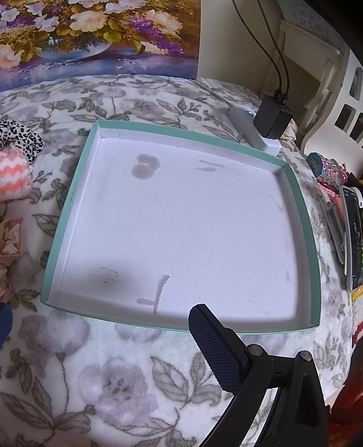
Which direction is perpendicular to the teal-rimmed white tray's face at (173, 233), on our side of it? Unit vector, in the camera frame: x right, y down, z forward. x=0.26, y=-0.47, z=-0.84
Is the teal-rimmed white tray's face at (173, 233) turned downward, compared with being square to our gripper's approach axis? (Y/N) N
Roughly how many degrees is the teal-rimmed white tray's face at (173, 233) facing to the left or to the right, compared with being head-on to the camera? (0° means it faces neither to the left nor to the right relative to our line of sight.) Right by 15°.
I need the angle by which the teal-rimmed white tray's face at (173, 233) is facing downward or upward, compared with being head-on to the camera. Up by 26°.
